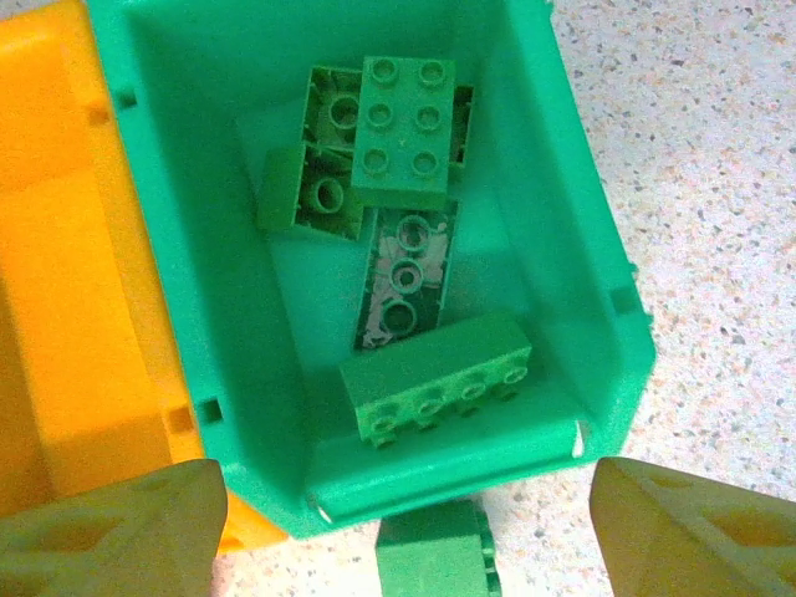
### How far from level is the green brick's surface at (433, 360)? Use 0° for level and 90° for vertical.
40°

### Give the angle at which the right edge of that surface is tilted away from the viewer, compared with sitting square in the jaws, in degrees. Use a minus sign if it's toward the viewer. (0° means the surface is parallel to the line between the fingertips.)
-3

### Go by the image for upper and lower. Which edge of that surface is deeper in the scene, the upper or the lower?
upper

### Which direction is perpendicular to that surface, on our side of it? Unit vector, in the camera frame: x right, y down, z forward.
(-0.08, -0.66, -0.75)

